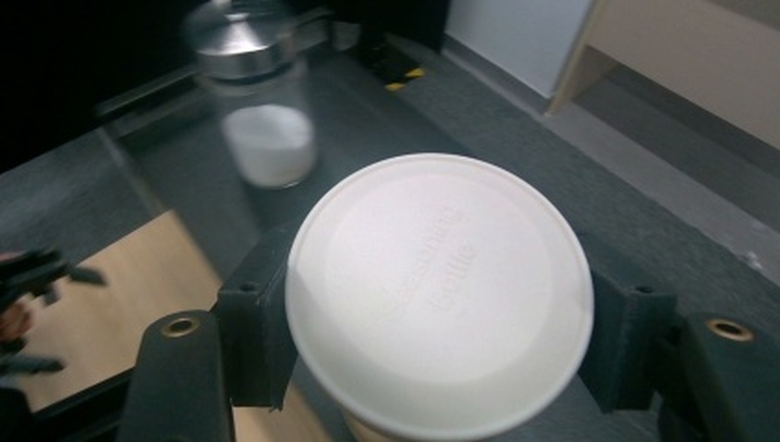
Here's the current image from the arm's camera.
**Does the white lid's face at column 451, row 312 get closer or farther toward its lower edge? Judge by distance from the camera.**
Closer

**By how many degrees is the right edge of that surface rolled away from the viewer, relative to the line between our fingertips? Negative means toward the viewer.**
-3

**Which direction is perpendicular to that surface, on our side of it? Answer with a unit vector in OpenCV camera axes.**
[-0.04, -0.56, -0.83]

